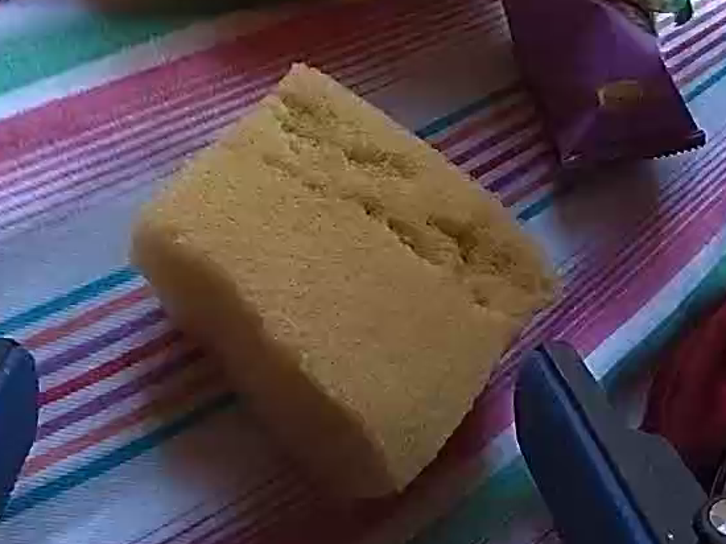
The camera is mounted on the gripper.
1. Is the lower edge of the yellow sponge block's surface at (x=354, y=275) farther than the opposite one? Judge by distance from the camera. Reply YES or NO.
NO
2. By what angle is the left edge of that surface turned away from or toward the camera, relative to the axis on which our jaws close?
Toward the camera by 16 degrees
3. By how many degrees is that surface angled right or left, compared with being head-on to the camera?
Right by 23 degrees
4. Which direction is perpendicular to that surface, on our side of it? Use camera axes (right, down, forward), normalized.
(0.38, -0.31, -0.87)
